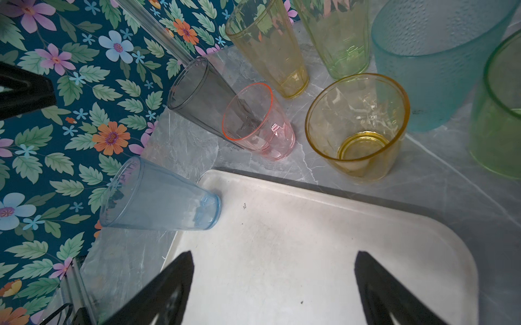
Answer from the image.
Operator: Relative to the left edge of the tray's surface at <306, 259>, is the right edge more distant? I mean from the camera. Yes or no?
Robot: no
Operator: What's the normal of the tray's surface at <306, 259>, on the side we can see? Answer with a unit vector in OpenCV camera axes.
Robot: (-0.57, -0.38, -0.73)
